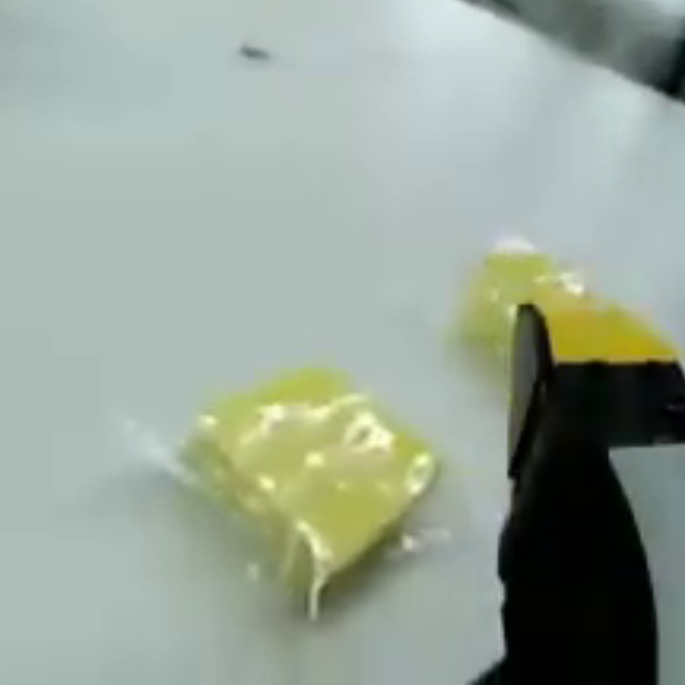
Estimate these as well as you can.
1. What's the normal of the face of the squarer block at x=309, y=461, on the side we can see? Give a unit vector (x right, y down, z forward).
x=0.32, y=-0.69, z=-0.65
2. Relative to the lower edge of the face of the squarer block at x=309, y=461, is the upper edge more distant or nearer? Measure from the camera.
More distant.
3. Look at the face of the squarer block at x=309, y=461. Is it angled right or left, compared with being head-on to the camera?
Right.
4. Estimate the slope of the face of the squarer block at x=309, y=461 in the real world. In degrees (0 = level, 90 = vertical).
2°.
